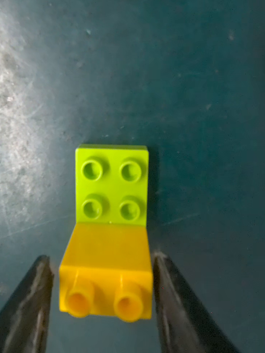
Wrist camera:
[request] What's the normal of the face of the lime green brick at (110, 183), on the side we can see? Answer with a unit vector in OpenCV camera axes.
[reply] (0.13, 0.22, -0.97)
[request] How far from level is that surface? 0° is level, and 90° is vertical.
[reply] 5°
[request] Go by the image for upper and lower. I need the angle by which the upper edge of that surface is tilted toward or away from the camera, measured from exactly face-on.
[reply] toward by 15°
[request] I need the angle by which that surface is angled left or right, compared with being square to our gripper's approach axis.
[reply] left by 1°
